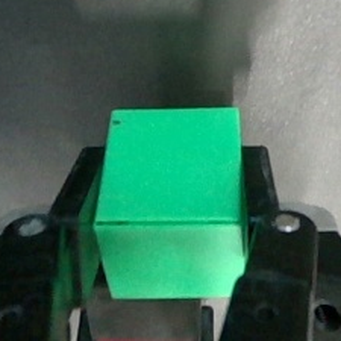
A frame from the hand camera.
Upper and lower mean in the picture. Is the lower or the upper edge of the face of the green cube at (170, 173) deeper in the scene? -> Upper.
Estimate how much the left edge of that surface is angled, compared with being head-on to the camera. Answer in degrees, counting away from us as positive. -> 2
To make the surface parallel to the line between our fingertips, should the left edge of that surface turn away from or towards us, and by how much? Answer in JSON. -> {"turn": "away", "degrees": 2}
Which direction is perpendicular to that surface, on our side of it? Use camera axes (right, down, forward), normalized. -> x=-0.03, y=-0.62, z=-0.78
